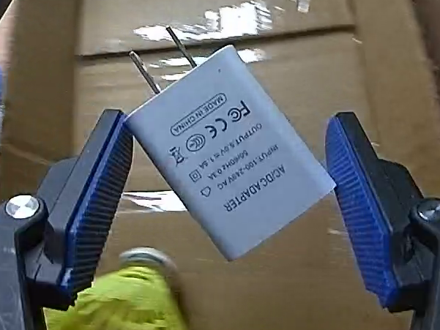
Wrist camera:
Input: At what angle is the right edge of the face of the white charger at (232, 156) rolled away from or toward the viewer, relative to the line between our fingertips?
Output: toward by 3 degrees
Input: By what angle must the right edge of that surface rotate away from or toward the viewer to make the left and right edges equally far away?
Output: turn it away from the viewer by 2 degrees
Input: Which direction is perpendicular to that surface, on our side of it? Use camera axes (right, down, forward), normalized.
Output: (-0.07, 0.04, -1.00)
